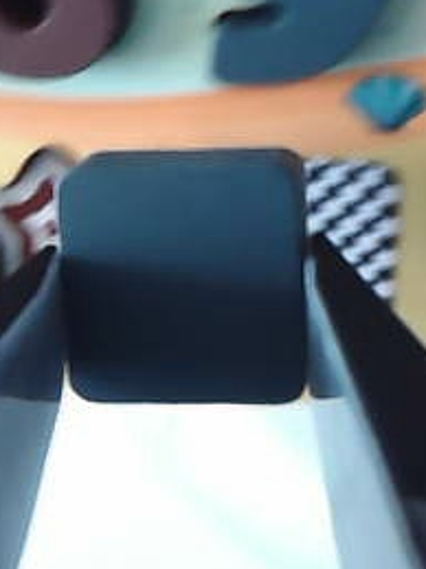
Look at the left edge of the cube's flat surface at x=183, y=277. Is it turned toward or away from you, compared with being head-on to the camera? Away.
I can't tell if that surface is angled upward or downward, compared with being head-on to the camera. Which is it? Down.
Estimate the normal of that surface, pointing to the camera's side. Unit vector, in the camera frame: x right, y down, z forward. x=-0.13, y=0.23, z=-0.96
